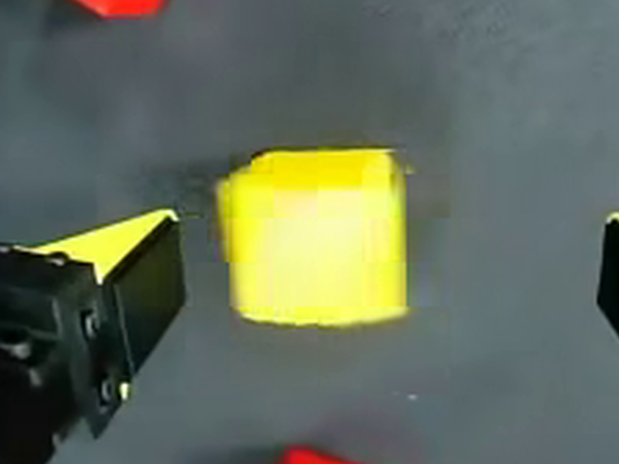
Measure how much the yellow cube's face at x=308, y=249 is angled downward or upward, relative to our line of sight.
23 degrees downward
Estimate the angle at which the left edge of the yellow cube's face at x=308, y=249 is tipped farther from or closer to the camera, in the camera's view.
5 degrees farther from the camera
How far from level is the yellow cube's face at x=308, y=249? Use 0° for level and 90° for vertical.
1 degree
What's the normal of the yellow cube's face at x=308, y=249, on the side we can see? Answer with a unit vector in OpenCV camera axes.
[-0.08, 0.37, -0.93]
